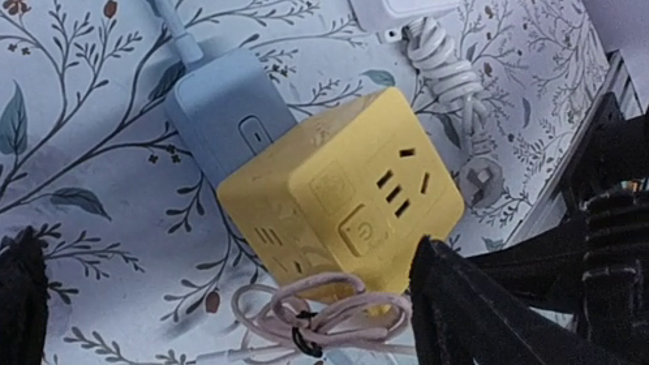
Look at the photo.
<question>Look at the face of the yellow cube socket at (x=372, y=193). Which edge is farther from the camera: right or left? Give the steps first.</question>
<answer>Normal (right, down, forward): x=0.55, y=-0.08, z=-0.83
Result: Right</answer>
